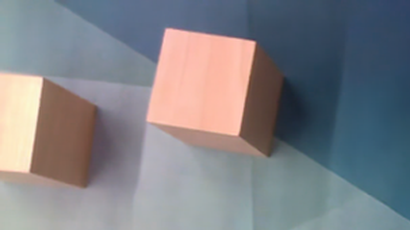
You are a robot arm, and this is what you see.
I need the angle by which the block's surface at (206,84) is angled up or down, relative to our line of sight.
19° up
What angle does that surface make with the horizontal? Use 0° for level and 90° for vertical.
1°
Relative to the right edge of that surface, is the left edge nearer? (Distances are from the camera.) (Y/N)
N
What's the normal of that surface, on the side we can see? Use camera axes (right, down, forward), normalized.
(-0.35, -0.27, -0.90)
